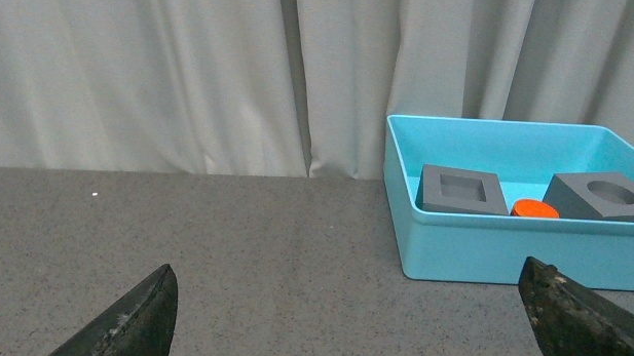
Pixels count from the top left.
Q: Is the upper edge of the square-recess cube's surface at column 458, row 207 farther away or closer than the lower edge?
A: farther away
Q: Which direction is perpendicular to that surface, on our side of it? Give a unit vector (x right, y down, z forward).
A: (0.06, -0.86, -0.51)
